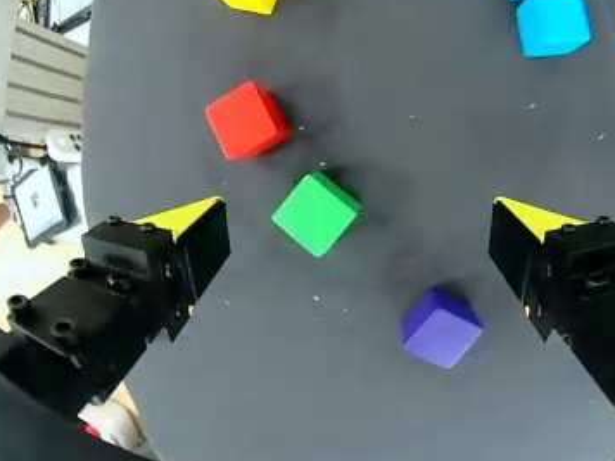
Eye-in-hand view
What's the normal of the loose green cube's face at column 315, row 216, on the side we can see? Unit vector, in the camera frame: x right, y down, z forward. [-0.22, 0.22, -0.95]
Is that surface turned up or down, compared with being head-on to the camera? down
